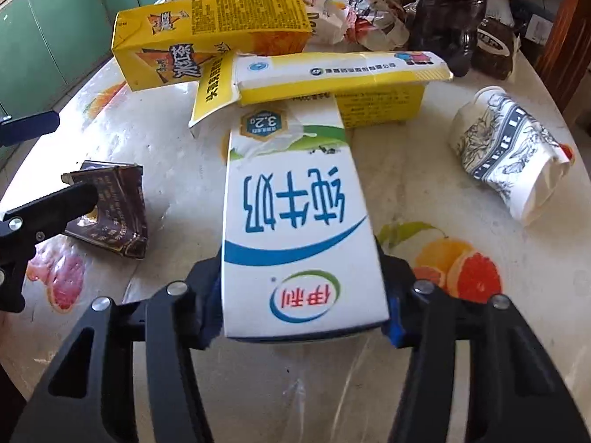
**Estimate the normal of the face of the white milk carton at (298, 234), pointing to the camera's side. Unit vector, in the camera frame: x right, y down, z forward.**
(-0.07, -0.42, -0.90)

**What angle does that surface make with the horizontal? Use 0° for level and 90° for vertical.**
2°

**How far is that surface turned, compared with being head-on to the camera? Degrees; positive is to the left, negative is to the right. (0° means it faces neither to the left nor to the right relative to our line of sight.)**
4

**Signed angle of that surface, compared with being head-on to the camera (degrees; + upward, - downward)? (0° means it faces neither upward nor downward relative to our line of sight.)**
22

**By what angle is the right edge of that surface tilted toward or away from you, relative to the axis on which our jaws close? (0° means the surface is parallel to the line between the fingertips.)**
3° toward

